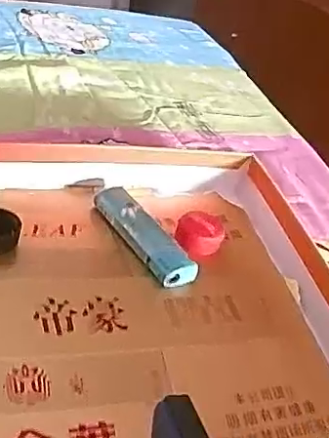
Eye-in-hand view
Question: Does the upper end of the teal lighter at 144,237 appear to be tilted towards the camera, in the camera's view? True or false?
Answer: false

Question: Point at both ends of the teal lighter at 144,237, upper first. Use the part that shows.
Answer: 100,187 and 186,288

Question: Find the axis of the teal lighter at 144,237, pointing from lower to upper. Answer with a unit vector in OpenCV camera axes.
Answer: x=-0.55, y=-0.60, z=0.58

